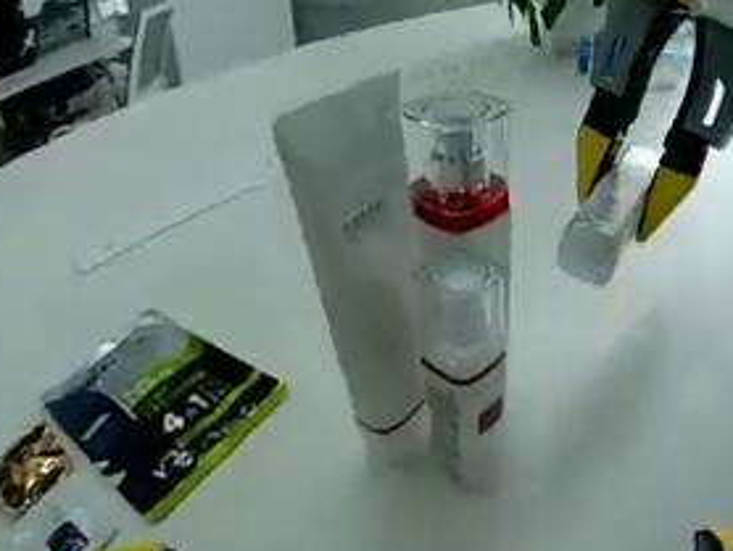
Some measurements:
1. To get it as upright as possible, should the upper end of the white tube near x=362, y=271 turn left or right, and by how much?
0°.
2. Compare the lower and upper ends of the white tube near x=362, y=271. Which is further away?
Lower.
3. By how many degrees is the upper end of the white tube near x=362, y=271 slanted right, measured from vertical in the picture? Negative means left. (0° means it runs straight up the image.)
-10
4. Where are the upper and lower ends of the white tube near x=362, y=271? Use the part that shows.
x=332, y=83 and x=398, y=458
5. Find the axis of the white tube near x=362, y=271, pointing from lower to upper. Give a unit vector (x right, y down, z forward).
[-0.15, -0.85, -0.51]
